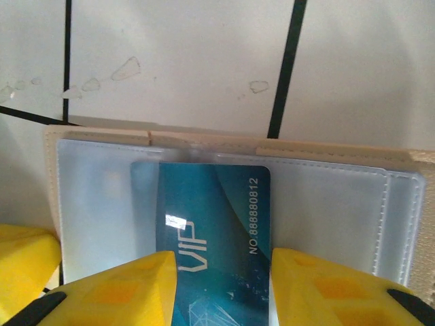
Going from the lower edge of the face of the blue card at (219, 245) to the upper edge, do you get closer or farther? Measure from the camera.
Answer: closer
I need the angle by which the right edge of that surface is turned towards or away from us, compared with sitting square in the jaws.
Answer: towards us by 17°
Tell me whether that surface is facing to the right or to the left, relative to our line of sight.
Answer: to the left
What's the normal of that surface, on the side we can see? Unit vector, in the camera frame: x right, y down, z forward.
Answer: x=-0.30, y=0.14, z=-0.94
